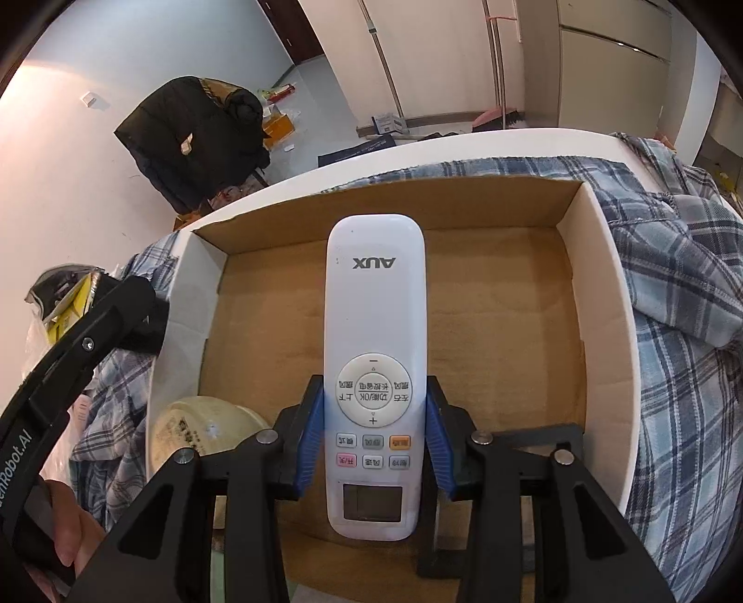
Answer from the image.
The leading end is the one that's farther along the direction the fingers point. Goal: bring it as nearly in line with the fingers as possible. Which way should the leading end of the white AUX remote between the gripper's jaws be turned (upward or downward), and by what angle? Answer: turn it 67° down
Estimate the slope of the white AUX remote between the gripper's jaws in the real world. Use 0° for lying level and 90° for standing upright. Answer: 12°
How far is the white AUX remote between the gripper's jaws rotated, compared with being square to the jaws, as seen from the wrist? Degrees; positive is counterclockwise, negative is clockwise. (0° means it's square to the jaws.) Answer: 0
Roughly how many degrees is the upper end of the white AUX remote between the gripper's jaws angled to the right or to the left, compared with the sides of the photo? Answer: 0°
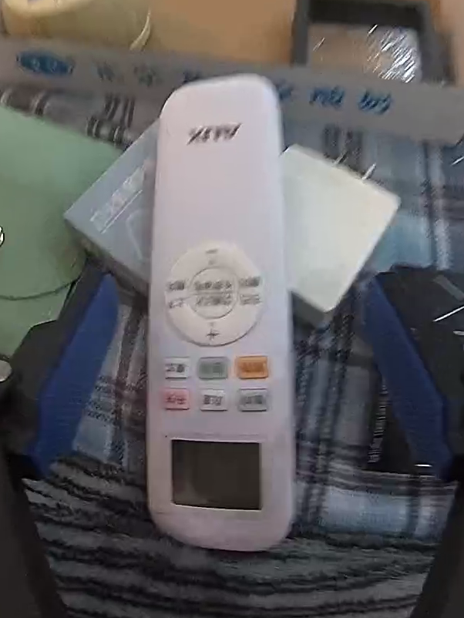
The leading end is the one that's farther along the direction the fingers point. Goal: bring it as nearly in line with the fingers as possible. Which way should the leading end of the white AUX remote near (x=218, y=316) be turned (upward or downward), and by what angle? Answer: turn it 48° down
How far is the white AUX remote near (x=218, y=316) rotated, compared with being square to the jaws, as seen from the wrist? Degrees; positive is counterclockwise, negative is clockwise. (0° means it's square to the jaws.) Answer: 2
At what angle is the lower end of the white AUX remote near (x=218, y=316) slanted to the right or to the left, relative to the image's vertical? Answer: 1° right
